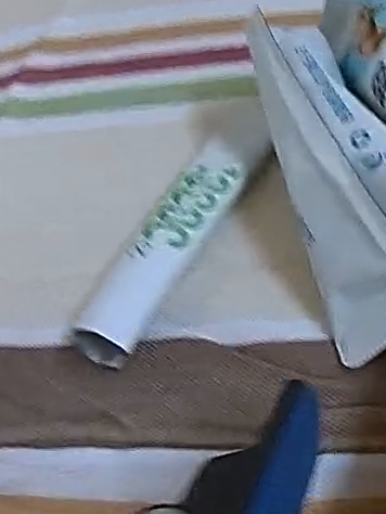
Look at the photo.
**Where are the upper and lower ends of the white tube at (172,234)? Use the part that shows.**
(262,112) and (90,360)

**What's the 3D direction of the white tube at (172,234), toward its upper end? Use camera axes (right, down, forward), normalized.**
x=0.45, y=-0.67, z=0.59

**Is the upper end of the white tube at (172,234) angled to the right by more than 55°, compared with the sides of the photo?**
no

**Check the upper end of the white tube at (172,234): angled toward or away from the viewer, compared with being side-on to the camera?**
away

